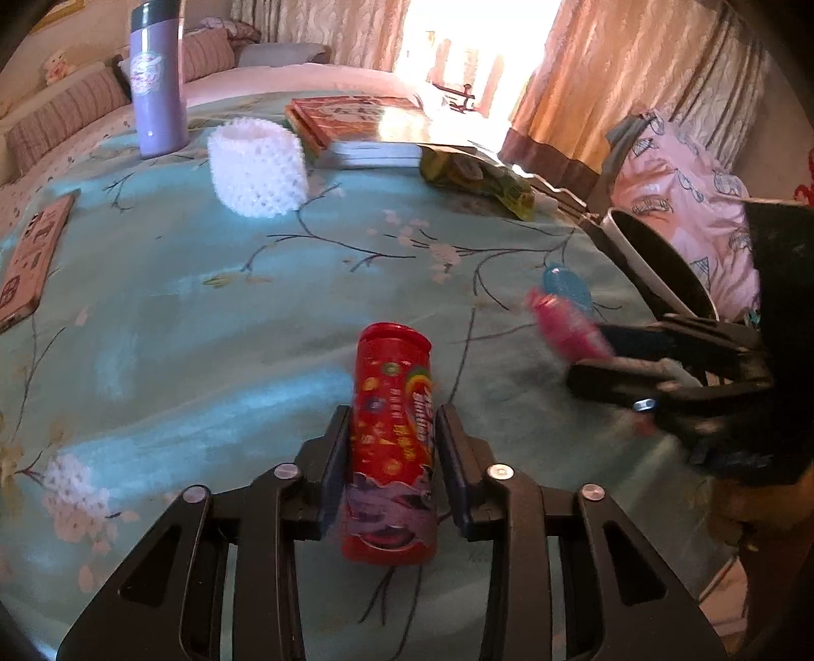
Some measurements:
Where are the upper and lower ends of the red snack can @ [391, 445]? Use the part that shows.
[395, 323] and [387, 565]

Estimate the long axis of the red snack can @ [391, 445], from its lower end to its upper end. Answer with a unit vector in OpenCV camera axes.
(0.00, -0.79, 0.61)

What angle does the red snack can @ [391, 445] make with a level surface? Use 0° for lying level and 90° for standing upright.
2 degrees

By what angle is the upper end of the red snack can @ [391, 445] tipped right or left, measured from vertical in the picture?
2 degrees right

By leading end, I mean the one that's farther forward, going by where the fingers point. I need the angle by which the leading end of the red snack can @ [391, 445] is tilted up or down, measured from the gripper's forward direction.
38 degrees up

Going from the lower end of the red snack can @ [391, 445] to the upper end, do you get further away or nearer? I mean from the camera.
further away

